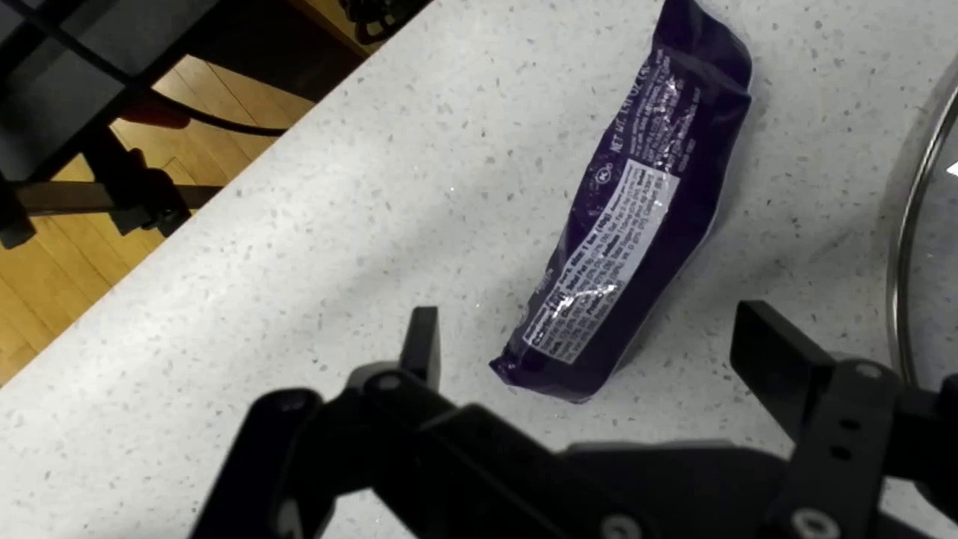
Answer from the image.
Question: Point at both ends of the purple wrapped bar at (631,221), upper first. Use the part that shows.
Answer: (729,12) and (546,404)

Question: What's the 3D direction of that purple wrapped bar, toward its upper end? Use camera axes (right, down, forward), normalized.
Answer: (0.38, -0.91, -0.18)

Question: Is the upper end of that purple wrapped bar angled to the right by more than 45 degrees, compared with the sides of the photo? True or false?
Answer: false

